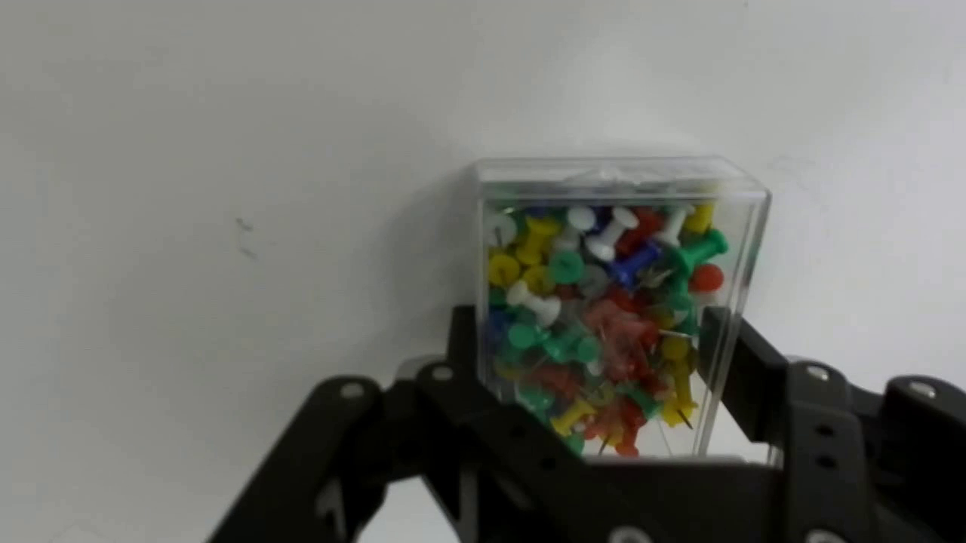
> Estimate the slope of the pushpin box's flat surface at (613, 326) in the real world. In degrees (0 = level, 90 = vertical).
4°
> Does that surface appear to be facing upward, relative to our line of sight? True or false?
false
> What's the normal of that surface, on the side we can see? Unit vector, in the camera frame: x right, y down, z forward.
x=0.05, y=0.40, z=-0.91
